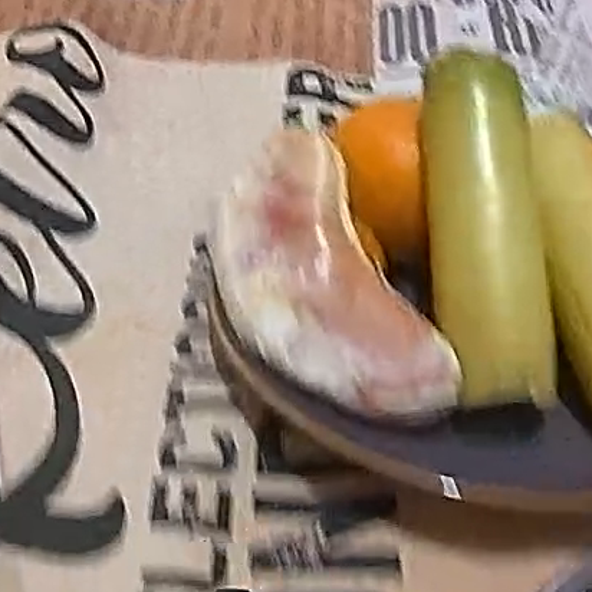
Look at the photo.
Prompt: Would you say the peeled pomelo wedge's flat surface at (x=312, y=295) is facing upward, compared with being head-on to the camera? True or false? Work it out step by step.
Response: Normal (right, down, forward): [-0.17, -0.44, -0.88]
Result: true

